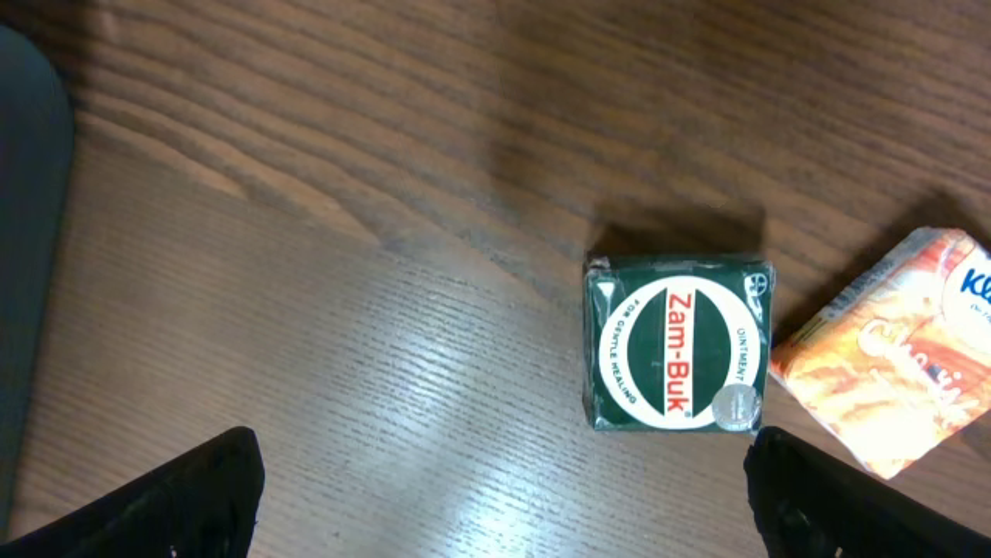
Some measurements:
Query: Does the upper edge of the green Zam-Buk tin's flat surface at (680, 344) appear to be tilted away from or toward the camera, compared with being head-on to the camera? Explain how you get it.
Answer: Normal (right, down, forward): (-0.12, 0.17, -0.98)
Result: toward
